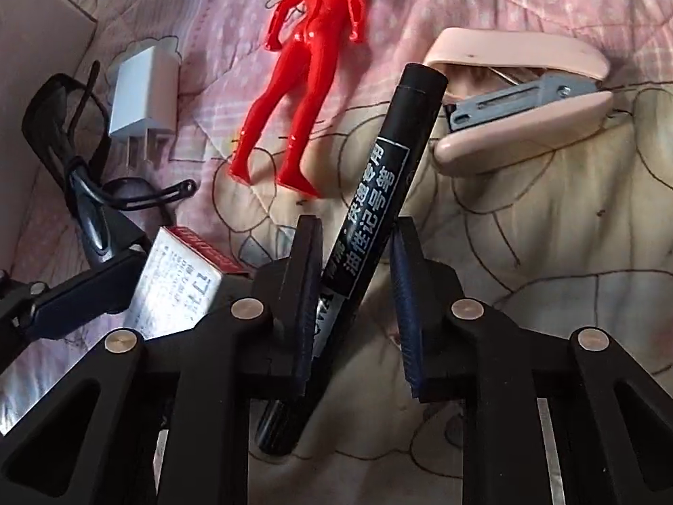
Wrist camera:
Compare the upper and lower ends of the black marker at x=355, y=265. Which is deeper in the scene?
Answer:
Lower.
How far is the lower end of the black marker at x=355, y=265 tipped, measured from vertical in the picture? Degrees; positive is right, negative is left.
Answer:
-20
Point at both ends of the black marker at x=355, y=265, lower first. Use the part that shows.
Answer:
x=279, y=458 and x=423, y=65
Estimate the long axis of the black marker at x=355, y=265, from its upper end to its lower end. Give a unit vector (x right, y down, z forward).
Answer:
(-0.32, 0.91, 0.25)
